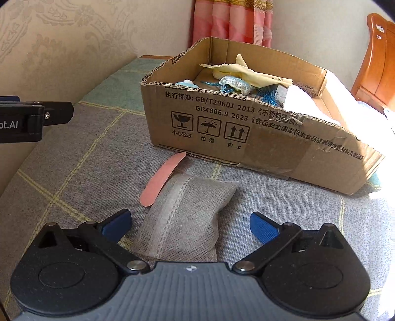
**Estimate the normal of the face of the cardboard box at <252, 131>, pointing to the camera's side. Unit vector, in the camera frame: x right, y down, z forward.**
[-0.27, 0.73, -0.63]

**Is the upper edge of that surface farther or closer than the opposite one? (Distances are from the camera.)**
closer

